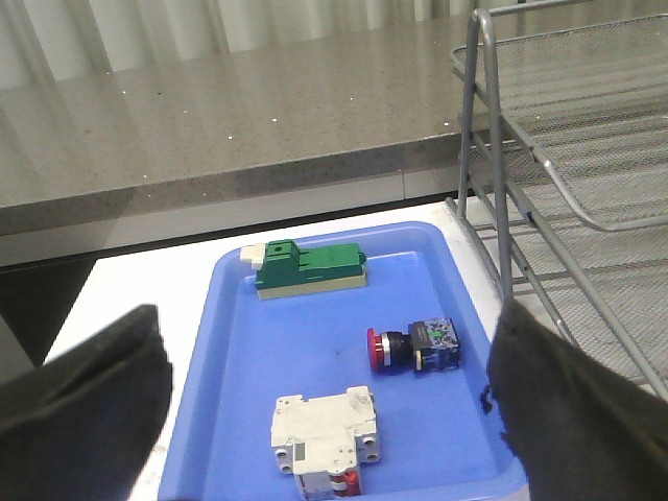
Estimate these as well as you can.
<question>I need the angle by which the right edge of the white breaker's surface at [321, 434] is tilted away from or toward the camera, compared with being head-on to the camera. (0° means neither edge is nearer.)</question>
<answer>11 deg toward the camera</answer>
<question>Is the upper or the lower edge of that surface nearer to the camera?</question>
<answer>the lower edge</answer>
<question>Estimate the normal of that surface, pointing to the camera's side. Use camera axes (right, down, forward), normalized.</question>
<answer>(-0.14, -0.80, -0.58)</answer>
